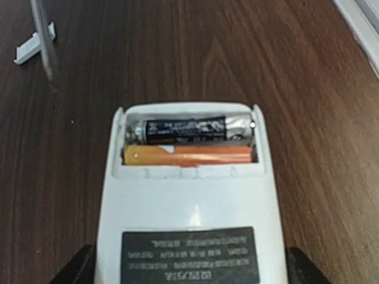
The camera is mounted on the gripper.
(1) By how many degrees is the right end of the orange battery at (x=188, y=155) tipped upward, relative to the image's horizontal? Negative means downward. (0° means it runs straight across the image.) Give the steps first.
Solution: Ends: right (x=251, y=154); left (x=125, y=155)
Result: 0
